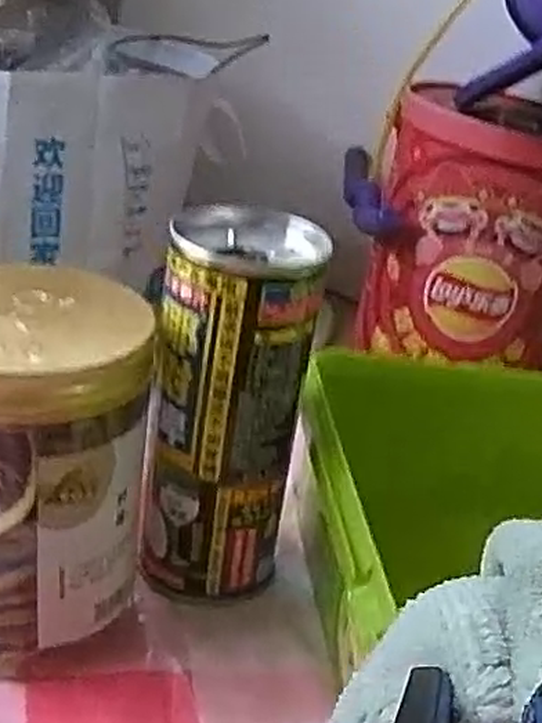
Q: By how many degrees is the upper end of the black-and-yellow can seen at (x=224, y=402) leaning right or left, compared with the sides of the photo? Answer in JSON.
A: {"direction": "right", "degrees": 8}
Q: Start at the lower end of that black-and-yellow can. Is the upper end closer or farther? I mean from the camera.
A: closer
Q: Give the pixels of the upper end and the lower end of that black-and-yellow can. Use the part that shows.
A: (x=254, y=207) and (x=201, y=598)
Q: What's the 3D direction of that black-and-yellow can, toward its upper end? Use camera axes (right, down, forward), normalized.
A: x=0.14, y=-0.90, z=-0.42
